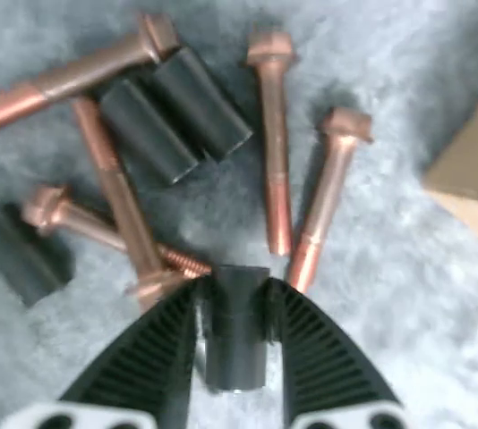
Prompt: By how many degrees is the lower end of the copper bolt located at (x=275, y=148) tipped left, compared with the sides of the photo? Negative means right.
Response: -3

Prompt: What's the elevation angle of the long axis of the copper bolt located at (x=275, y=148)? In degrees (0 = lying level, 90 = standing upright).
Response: 4°

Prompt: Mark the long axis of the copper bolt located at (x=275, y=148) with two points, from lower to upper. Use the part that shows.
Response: (x=281, y=254) and (x=270, y=31)

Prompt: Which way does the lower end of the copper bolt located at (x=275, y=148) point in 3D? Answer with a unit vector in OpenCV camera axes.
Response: (0.07, 0.96, 0.26)

